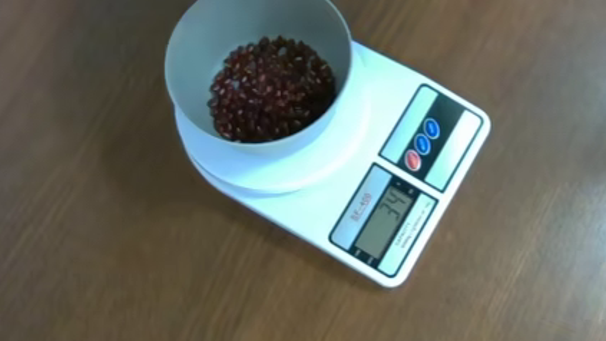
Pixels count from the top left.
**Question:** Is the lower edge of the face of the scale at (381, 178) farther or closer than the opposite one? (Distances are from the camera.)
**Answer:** Closer.

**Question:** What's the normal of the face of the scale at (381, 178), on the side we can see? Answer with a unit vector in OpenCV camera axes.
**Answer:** [-0.05, -0.32, -0.95]

